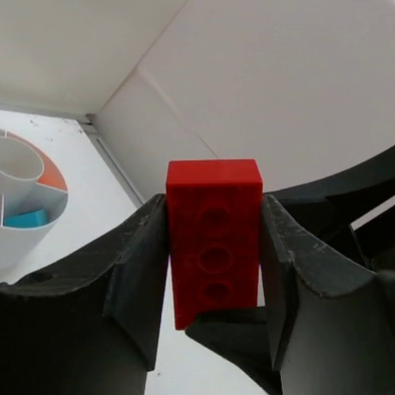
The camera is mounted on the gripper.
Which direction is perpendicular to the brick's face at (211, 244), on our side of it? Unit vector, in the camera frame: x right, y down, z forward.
(0.02, 0.44, -0.90)

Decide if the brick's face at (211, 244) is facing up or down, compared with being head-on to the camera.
down

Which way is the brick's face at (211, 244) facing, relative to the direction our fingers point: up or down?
up

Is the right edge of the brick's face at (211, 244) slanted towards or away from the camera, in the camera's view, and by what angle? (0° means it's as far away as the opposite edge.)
away by 3°

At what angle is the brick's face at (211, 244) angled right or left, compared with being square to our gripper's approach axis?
right by 6°

